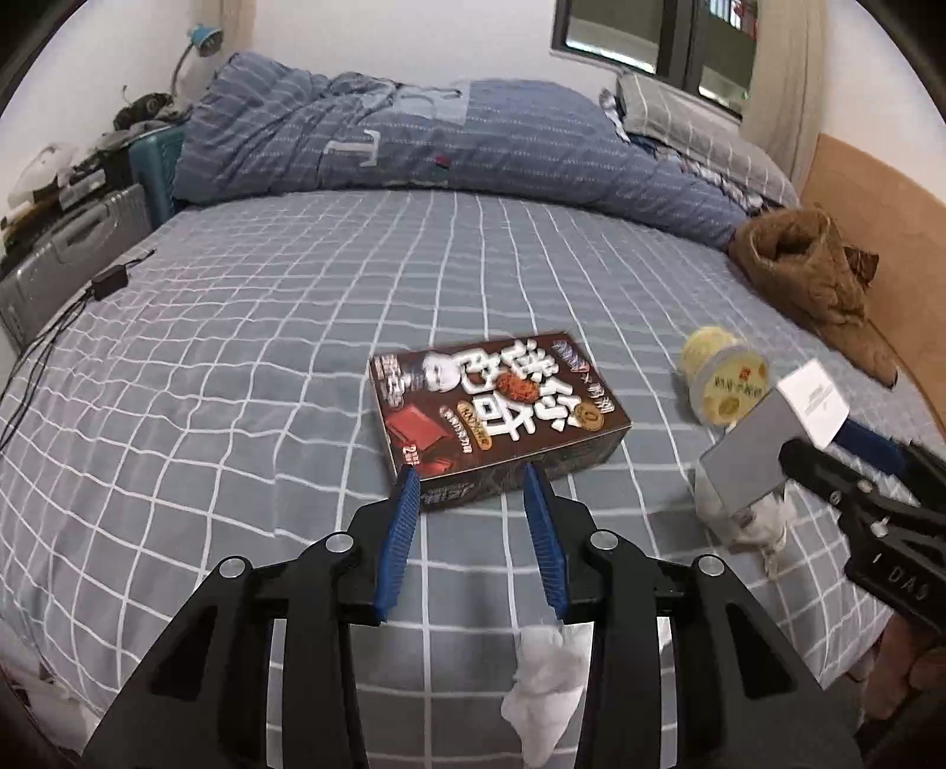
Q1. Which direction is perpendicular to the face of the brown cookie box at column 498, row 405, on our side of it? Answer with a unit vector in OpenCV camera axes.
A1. x=0.15, y=-0.67, z=-0.73

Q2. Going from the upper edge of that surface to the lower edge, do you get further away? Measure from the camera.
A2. no

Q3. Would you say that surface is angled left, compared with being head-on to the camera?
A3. no

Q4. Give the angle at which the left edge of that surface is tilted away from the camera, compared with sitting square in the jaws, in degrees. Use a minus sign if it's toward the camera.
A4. -7

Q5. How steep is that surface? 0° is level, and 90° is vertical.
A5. 5°

